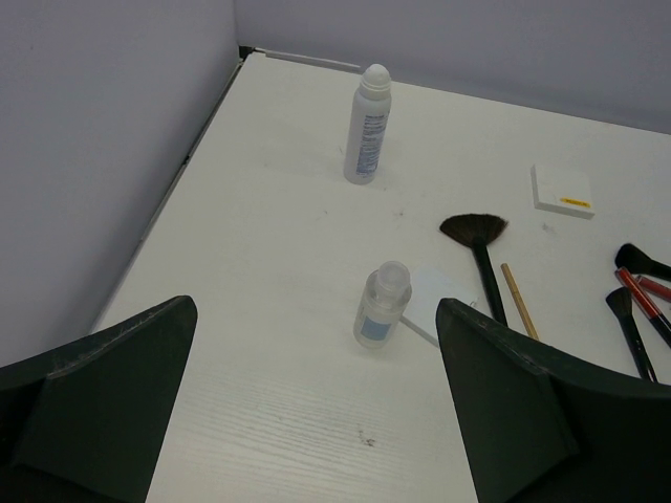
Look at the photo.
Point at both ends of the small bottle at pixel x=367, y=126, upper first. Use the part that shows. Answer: x=380, y=64 and x=356, y=183
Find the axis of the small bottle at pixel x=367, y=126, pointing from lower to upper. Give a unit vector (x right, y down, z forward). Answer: x=0.10, y=-0.60, z=-0.79
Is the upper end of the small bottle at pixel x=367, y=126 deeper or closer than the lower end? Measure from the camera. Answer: Closer.
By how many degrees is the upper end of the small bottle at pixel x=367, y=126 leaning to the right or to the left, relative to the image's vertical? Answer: Right by 11 deg.
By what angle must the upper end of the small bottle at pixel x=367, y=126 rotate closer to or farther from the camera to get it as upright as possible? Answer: Turn it closer to the camera by 3 deg.
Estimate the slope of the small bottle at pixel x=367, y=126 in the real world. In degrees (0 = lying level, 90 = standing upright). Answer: 87 deg.
